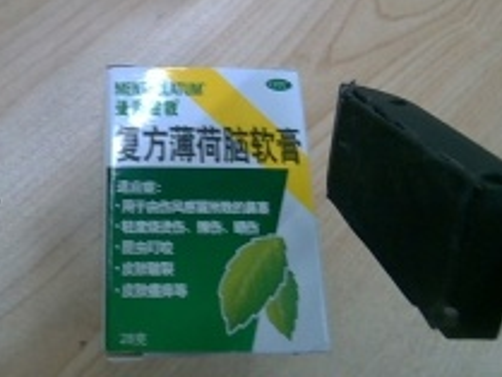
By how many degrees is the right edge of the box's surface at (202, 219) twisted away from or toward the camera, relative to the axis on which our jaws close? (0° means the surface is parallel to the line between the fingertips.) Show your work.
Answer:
Normal (right, down, forward): (0.23, -0.10, -0.97)
Line between the fingertips: (0.96, -0.02, 0.26)
Result: Toward by 2°
